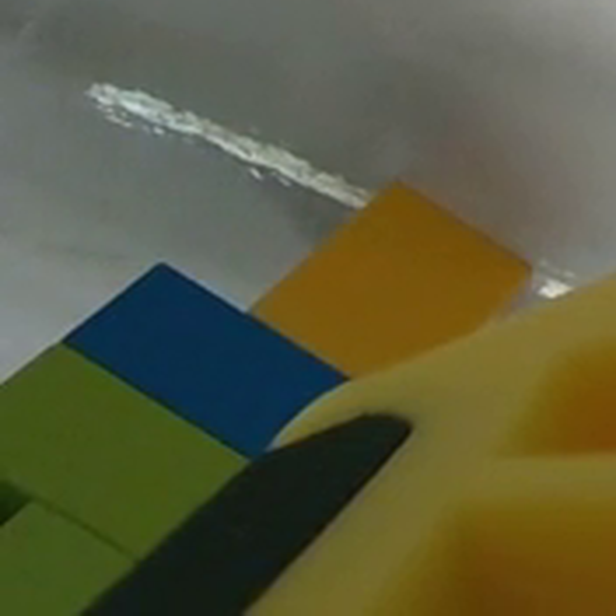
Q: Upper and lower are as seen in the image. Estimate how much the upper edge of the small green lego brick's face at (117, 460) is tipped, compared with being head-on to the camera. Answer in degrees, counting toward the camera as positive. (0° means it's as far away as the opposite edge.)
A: -28
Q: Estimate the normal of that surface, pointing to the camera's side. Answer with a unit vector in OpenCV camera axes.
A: x=0.16, y=-0.52, z=-0.84
